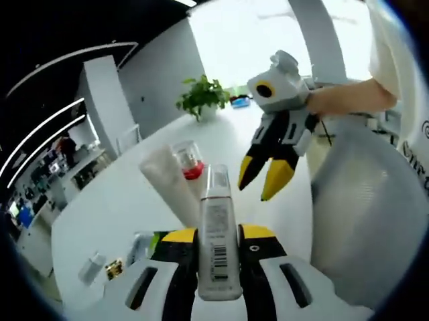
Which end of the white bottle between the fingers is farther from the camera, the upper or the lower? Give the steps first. Ends: upper column 217, row 165; lower column 217, row 300
Axis, lower to upper (right, down, forward): [0.02, -0.63, 0.78]
Result: upper
